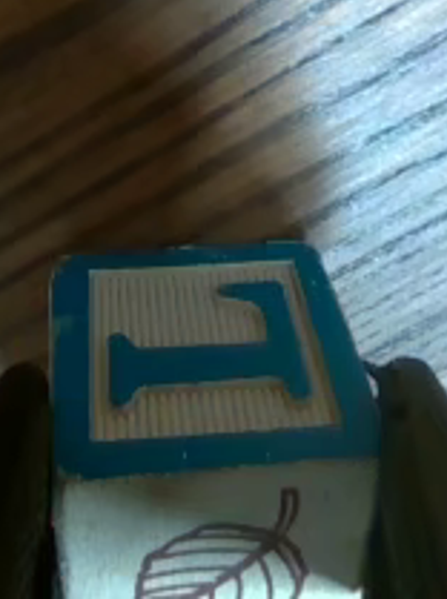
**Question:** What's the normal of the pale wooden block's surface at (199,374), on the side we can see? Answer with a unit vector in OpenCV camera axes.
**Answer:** x=0.01, y=-0.73, z=-0.69

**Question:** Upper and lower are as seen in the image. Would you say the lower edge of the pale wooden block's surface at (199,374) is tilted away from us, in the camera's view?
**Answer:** no

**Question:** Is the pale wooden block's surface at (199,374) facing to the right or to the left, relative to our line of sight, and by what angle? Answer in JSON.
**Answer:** {"direction": "left", "degrees": 1}

